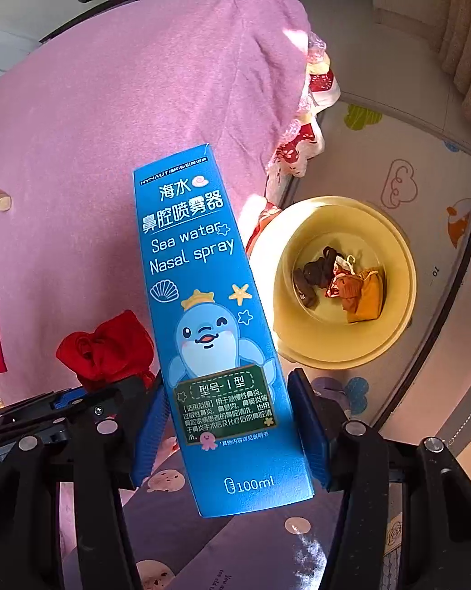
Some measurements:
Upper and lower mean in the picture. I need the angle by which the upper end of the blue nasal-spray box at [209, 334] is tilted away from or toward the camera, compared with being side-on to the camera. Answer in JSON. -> {"direction": "away", "degrees": 19}
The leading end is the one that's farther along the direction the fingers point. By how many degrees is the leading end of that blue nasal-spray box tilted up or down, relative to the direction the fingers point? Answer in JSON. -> {"direction": "up", "degrees": 58}
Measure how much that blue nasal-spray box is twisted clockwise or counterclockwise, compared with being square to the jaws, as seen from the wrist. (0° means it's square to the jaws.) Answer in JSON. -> {"direction": "counterclockwise", "degrees": 17}
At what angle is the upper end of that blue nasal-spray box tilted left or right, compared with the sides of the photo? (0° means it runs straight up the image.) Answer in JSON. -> {"direction": "left", "degrees": 14}
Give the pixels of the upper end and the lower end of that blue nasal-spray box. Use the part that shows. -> [167, 152] and [259, 514]
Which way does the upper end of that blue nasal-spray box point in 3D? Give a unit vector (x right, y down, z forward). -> x=-0.26, y=-0.91, z=0.31
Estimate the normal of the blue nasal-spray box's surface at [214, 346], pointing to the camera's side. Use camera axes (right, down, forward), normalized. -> x=-0.12, y=-0.29, z=-0.95
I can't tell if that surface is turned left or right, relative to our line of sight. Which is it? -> left
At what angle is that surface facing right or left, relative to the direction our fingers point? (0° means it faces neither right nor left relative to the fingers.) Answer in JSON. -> {"direction": "left", "degrees": 10}
